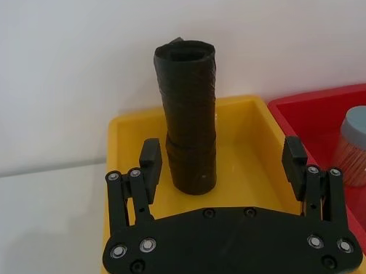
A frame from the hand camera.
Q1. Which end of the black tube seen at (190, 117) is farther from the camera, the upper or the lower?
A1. the lower end

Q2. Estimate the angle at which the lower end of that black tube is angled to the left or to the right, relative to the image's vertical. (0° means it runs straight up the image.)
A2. 4 deg to the right

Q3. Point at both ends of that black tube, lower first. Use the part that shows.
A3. (194, 194) and (185, 38)

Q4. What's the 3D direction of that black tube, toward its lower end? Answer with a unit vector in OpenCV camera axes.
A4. x=0.07, y=0.75, z=0.66

